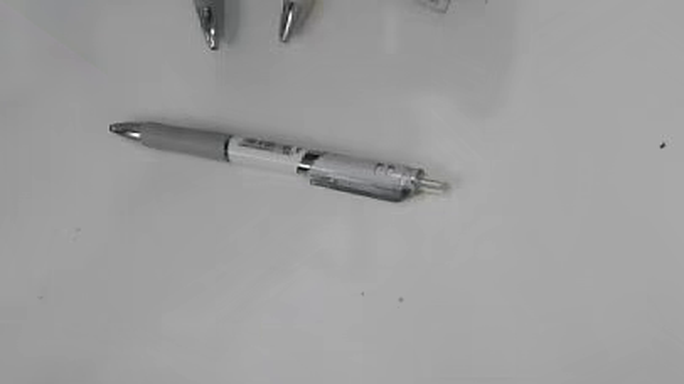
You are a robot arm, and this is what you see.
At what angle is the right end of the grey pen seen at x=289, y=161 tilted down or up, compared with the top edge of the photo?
11° down.

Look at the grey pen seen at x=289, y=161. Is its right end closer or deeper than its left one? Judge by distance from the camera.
Closer.

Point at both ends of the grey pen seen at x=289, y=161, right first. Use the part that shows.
x=446, y=193 and x=110, y=124

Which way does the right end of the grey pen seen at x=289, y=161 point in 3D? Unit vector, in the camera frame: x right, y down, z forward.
[0.94, 0.17, -0.31]

